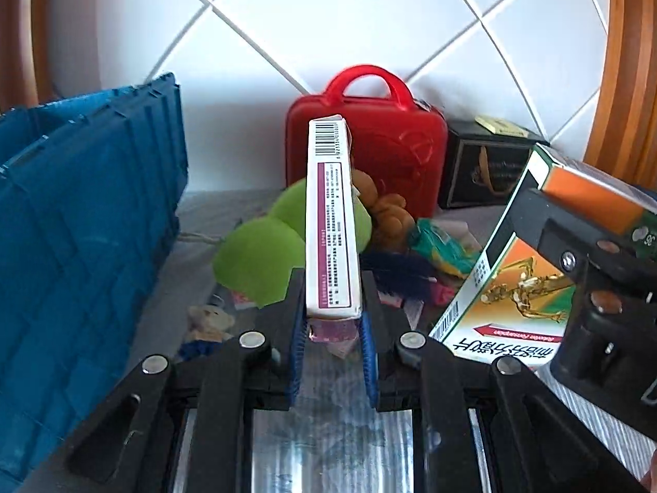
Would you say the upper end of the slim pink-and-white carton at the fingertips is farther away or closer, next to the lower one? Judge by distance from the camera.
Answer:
farther away
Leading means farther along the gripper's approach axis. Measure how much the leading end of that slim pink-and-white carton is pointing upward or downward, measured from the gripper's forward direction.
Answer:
up by 34°
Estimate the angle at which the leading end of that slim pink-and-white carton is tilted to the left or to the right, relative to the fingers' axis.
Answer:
0°
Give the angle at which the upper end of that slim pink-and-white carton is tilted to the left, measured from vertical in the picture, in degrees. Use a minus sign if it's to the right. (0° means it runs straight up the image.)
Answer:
1
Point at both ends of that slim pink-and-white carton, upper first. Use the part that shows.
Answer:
(329, 115) and (332, 320)
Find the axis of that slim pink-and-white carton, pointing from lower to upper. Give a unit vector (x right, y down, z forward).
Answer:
[-0.01, -0.85, 0.53]
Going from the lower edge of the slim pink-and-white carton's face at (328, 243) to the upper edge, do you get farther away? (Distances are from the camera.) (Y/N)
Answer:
Y
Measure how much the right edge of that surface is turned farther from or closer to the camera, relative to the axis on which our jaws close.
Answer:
0°
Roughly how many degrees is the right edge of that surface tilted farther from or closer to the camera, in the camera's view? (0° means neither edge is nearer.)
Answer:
farther by 1°
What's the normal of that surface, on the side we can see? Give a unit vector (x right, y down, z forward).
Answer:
[0.02, -0.54, -0.84]
